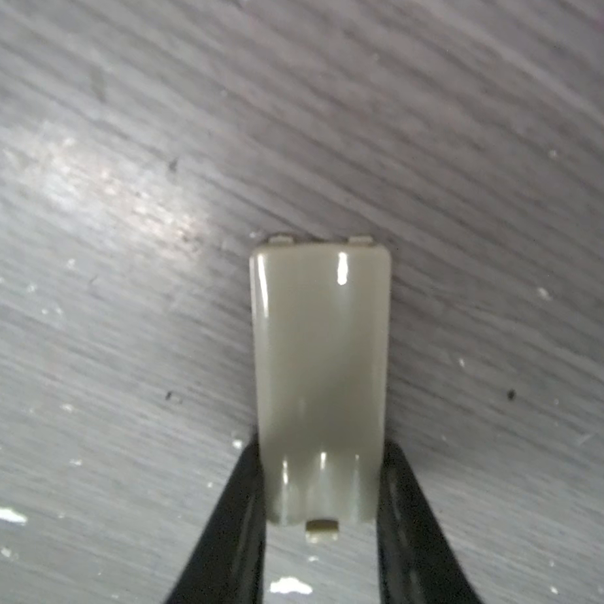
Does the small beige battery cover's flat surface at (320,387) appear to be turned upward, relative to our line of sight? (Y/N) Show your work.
Normal (right, down, forward): (-0.05, 0.45, -0.89)
Result: N
